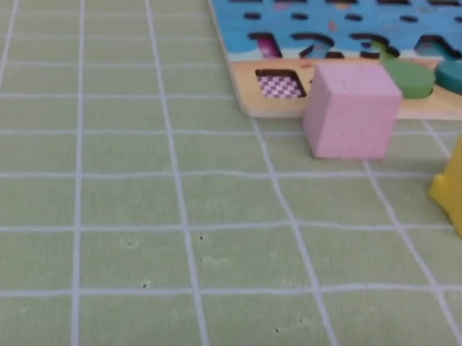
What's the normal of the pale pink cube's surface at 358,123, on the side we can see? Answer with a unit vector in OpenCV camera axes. (0.13, 0.57, -0.81)
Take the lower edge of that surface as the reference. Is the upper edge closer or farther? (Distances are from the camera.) closer
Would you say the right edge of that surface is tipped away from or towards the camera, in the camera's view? away
